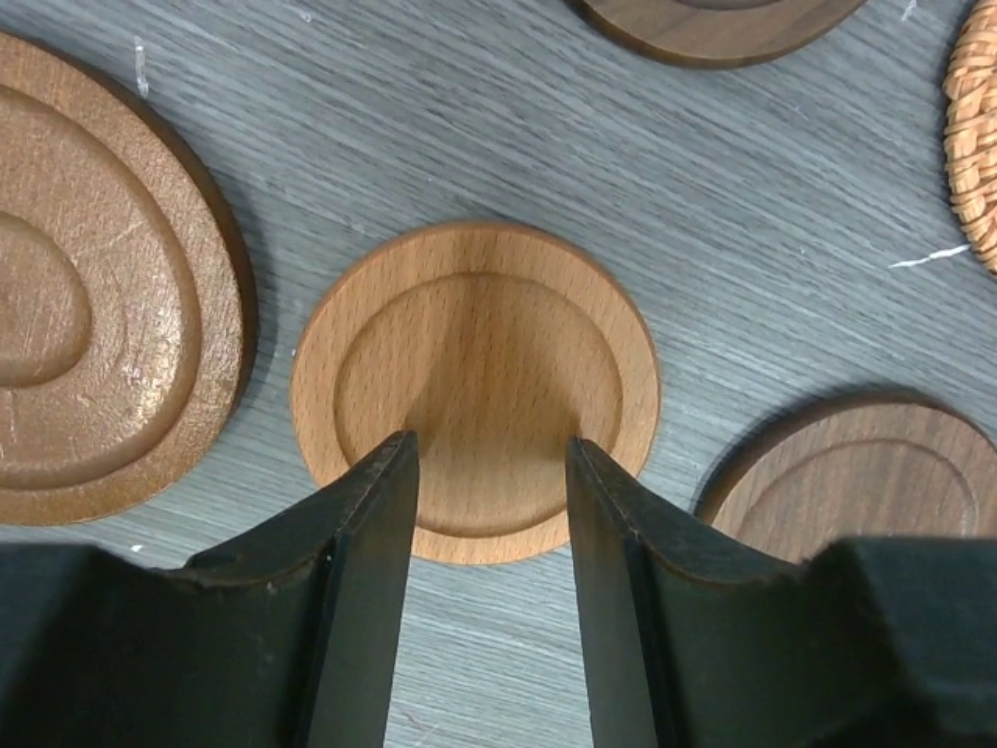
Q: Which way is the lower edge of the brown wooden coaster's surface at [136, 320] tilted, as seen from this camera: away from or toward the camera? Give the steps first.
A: Normal (right, down, forward): x=0.00, y=0.32, z=-0.95
Result: away
